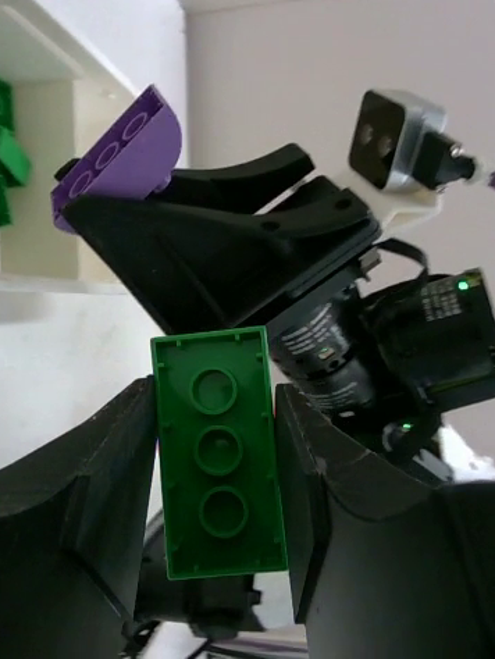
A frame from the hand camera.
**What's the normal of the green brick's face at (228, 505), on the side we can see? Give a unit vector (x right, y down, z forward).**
[-0.02, -0.17, -0.99]

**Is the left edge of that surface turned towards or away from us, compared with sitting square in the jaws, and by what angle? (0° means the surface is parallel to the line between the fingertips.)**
away by 1 deg

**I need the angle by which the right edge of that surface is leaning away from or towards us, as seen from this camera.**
towards by 3 deg

